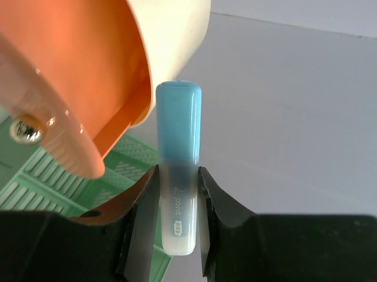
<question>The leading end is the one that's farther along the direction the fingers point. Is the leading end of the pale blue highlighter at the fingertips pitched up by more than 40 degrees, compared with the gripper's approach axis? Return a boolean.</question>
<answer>true</answer>
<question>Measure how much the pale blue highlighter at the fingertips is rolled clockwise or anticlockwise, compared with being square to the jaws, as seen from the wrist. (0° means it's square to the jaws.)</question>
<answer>clockwise by 1 degree</answer>
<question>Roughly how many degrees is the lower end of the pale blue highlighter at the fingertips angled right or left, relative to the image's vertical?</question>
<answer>0 degrees</answer>
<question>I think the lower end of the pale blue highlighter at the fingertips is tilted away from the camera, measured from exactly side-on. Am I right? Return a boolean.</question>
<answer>true</answer>
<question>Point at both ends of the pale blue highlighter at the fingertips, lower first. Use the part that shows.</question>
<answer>column 178, row 255 and column 178, row 81</answer>
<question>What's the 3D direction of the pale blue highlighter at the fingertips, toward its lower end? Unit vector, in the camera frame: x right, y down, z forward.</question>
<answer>x=-0.02, y=0.92, z=0.40</answer>
